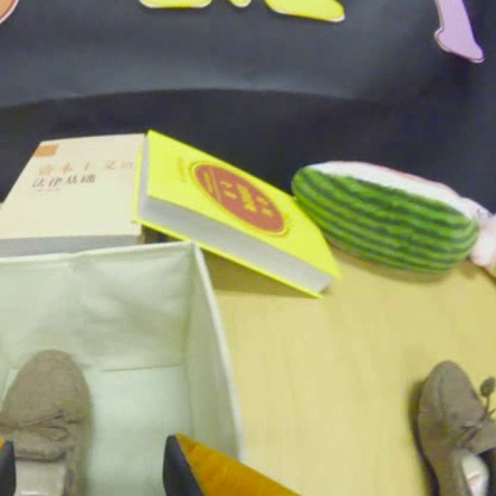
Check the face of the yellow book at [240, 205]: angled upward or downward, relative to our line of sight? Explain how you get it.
Normal (right, down, forward): x=0.61, y=-0.64, z=-0.47
Result: Up
